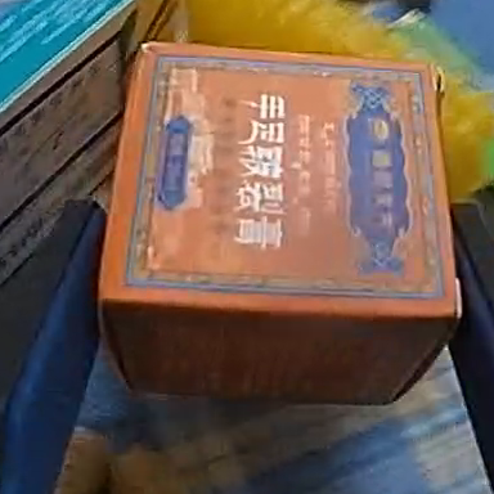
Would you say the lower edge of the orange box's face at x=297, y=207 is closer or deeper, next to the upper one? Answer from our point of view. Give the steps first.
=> Normal (right, down, forward): (0.02, -0.42, -0.91)
Result: Closer
